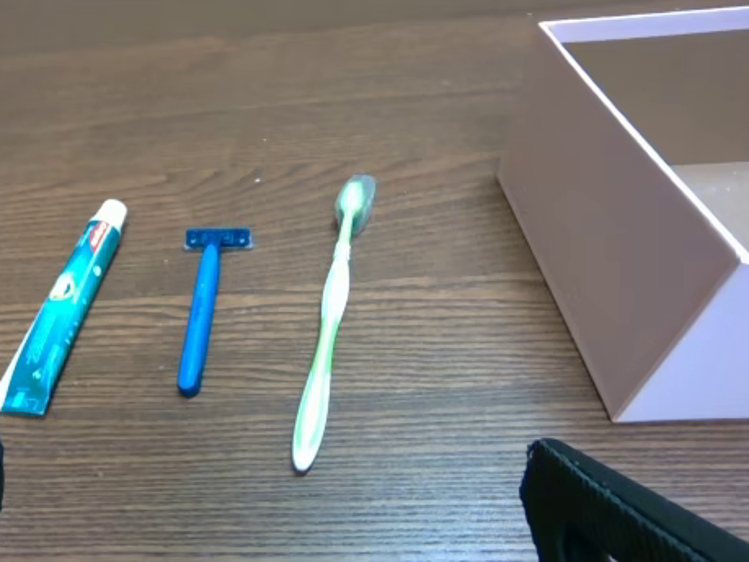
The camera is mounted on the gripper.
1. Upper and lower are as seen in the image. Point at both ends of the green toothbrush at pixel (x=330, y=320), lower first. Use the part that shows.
(x=301, y=473) and (x=358, y=173)
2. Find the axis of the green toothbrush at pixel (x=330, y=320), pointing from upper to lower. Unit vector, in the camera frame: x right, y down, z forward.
x=-0.10, y=0.77, z=-0.63
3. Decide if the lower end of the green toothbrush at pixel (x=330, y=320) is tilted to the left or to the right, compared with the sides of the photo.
to the left
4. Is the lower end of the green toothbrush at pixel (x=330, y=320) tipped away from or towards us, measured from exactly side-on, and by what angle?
towards us by 38°
